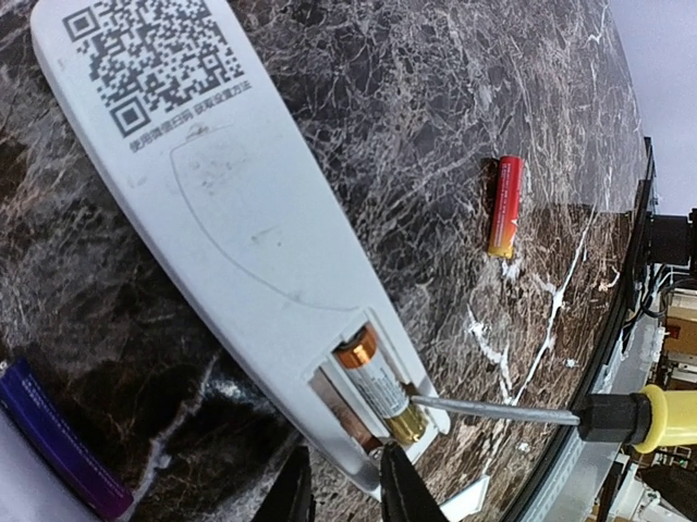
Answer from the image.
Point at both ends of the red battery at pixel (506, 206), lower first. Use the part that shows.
(498, 256) and (513, 156)
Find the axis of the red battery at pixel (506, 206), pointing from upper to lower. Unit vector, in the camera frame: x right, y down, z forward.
x=-0.22, y=0.97, z=-0.05
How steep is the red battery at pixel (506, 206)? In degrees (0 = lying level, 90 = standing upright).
1 deg
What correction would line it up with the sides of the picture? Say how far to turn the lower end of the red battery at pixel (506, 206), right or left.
Turn it 8 deg right
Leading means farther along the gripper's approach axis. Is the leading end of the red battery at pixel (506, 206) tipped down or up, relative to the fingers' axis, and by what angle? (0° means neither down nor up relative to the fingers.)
64 deg up
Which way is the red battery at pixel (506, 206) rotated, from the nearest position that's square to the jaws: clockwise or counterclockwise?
Clockwise
